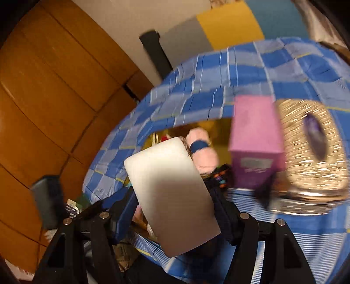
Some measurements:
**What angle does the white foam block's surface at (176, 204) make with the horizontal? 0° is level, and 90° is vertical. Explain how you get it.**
Normal (right, down, forward): x=0.08, y=-0.40, z=-0.91
Up: x=-0.54, y=-0.60, z=-0.59
Result: 43°

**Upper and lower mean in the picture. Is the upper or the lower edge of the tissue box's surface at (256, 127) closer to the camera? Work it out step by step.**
Normal (right, down, forward): x=-0.43, y=-0.60, z=-0.67
Result: the lower edge

